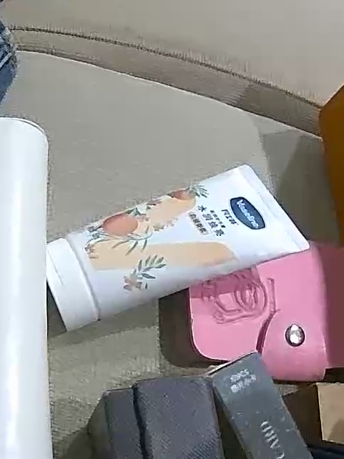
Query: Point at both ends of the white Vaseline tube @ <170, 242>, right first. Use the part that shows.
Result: <291, 196> and <51, 292>
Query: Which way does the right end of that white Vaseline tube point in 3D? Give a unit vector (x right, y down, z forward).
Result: [0.87, -0.34, 0.37]
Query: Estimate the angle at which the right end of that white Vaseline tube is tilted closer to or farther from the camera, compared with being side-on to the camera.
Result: farther from the camera by 22°
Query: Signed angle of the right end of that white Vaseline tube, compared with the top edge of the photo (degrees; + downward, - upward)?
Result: -22
